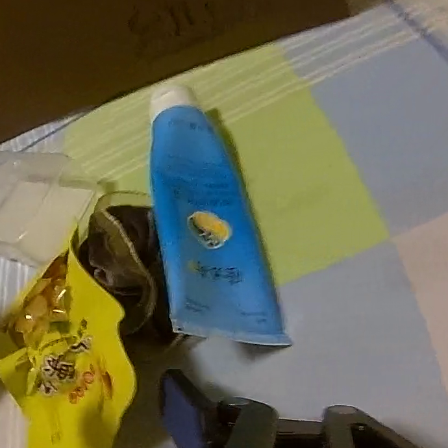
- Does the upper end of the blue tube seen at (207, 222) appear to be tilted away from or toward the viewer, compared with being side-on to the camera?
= away from the viewer
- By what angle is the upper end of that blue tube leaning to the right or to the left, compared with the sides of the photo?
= to the left by 14°
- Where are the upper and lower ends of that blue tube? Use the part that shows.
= (169, 87) and (236, 358)
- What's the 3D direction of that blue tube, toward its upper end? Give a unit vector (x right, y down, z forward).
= [-0.21, -0.78, 0.59]
